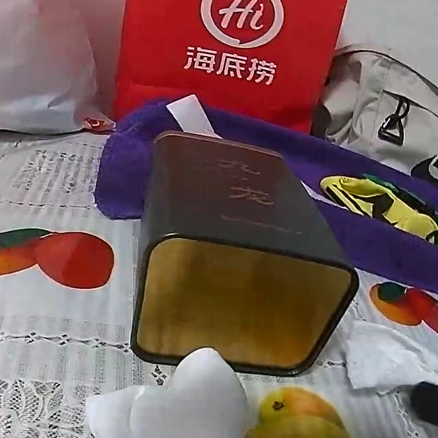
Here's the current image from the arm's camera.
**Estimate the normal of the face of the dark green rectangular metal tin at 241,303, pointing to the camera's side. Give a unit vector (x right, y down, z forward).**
(0.10, 0.47, -0.88)

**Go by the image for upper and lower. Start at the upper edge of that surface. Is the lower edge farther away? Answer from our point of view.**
Yes

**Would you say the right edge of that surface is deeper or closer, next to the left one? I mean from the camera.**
Deeper

